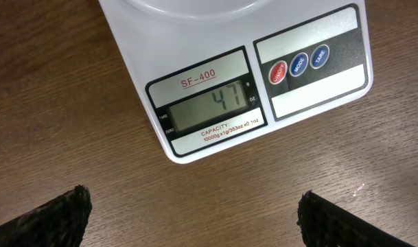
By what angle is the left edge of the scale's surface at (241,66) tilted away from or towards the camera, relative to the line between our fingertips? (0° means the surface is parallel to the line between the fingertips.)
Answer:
3° towards
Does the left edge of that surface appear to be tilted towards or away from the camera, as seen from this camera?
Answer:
towards
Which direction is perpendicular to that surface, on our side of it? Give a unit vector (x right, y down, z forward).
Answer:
(0.10, 0.26, -0.96)
